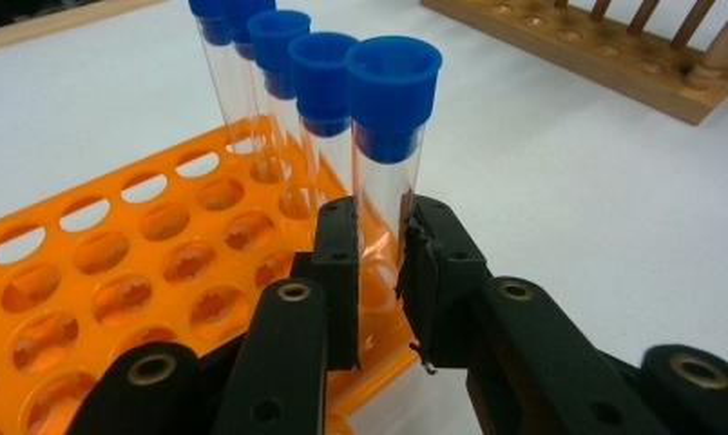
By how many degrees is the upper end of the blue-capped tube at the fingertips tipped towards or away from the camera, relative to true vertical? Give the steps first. Ends: upper (393, 36); lower (379, 311)
Axis, lower to upper (right, down, forward): x=0.00, y=-0.72, z=-0.69
Up: x=0.03, y=-0.63, z=-0.78
Result: away by 7°
